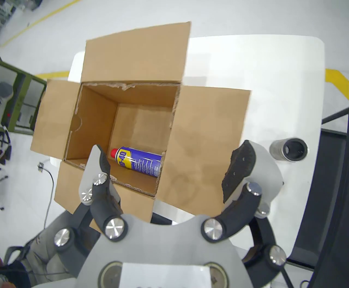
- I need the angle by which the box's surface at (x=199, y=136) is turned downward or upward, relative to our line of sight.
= Up by 5°
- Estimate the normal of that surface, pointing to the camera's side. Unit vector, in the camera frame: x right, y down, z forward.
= [-0.31, -0.03, -0.95]
